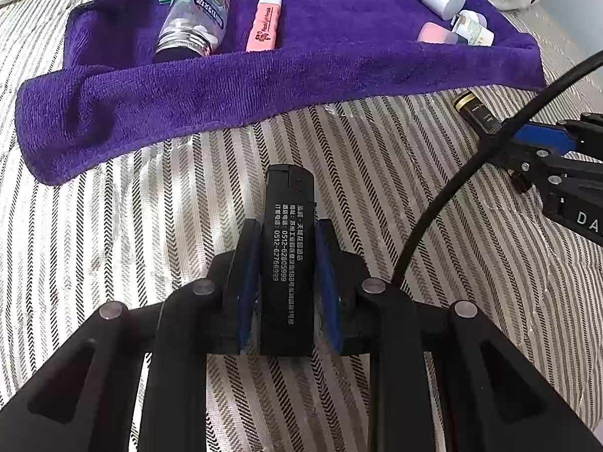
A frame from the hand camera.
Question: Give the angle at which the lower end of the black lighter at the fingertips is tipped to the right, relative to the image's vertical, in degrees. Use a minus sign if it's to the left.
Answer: -1

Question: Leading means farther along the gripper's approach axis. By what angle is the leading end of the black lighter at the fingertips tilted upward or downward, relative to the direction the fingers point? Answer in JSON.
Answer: {"direction": "up", "degrees": 45}

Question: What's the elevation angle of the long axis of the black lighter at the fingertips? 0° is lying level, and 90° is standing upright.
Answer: 3°

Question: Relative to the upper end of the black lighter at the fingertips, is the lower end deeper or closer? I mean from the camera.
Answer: closer

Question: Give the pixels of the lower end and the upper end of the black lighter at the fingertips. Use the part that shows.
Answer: 285,357 and 290,164

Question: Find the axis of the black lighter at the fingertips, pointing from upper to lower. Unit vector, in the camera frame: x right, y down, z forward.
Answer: [-0.01, 0.96, -0.27]

